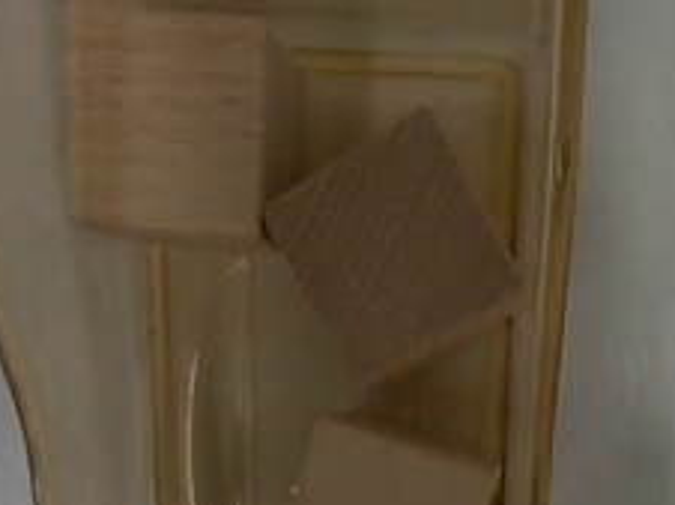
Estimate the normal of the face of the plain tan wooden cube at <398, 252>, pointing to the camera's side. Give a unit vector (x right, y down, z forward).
x=-0.21, y=-0.10, z=-0.97
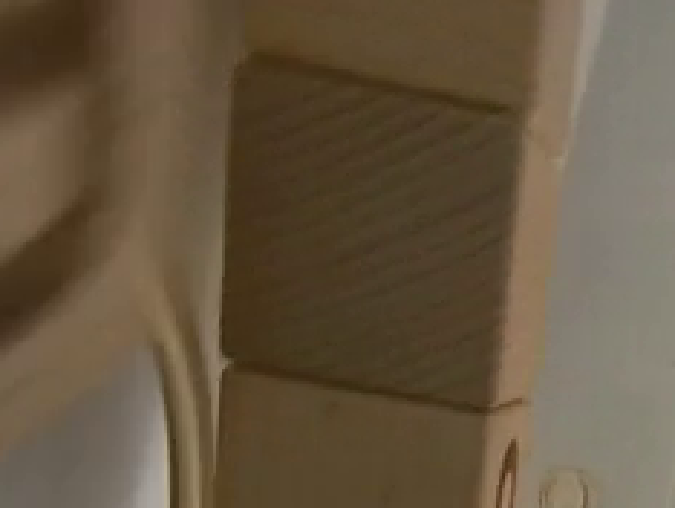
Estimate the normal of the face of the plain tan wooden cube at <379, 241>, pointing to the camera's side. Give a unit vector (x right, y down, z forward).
x=-0.30, y=-0.01, z=-0.95
